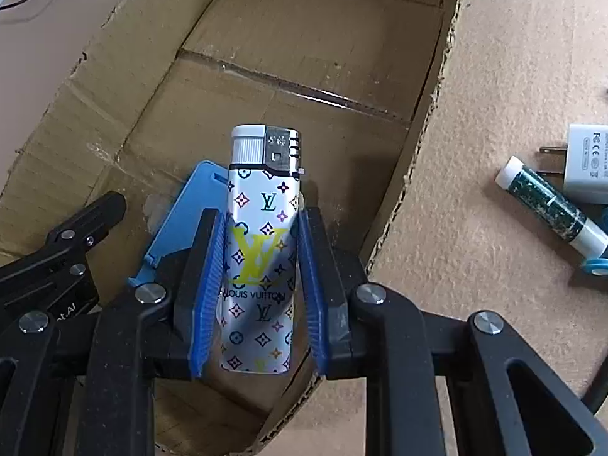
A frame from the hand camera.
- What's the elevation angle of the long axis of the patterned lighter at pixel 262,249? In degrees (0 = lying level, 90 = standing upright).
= 16 degrees
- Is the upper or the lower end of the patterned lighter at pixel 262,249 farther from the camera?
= lower
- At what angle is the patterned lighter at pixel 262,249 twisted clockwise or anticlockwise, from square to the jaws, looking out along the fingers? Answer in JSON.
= {"direction": "clockwise", "degrees": 3}
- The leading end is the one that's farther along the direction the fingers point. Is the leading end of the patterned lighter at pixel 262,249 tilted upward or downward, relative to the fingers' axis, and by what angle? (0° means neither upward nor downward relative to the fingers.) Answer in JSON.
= {"direction": "up", "degrees": 66}
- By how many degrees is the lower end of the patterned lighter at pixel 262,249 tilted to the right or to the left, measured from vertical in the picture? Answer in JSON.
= {"direction": "left", "degrees": 3}
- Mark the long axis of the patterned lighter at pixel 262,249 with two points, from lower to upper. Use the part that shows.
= 256,373 and 267,125
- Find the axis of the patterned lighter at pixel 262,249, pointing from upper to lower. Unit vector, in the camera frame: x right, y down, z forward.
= (-0.04, 0.99, 0.11)
